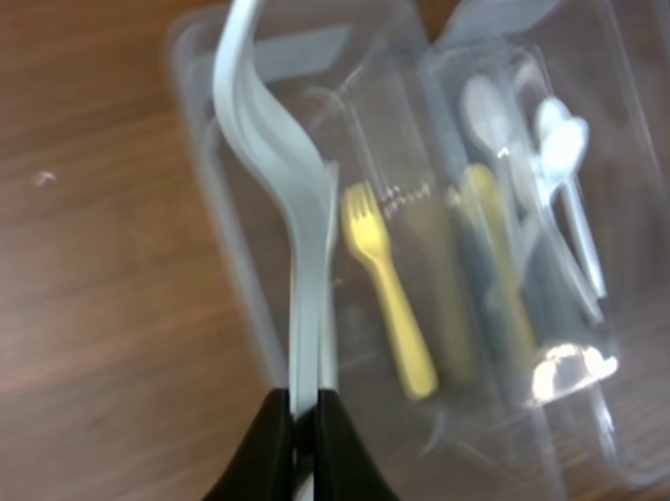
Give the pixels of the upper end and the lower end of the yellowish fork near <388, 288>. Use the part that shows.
<352, 186> and <427, 396>
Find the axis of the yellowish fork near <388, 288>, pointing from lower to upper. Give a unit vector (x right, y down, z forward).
x=-0.34, y=-0.94, z=-0.05
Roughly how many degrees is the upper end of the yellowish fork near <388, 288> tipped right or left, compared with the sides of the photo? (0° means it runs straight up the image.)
Left by 19°
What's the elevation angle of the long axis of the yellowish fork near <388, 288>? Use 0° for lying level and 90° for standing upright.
0°
